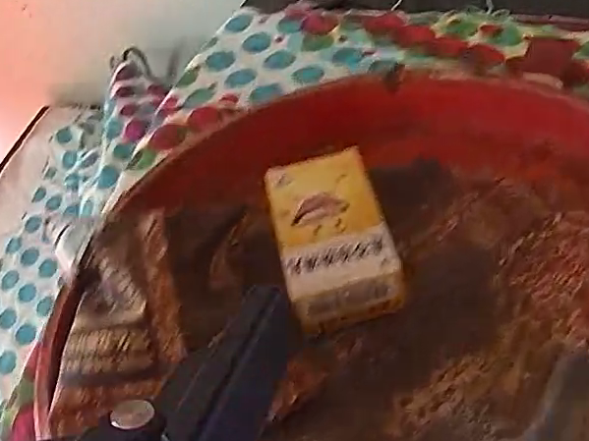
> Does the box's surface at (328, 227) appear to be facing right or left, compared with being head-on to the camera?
left
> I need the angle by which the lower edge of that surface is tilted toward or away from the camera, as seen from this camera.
41° toward
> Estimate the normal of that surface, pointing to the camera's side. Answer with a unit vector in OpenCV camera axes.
(-0.21, -0.65, -0.73)
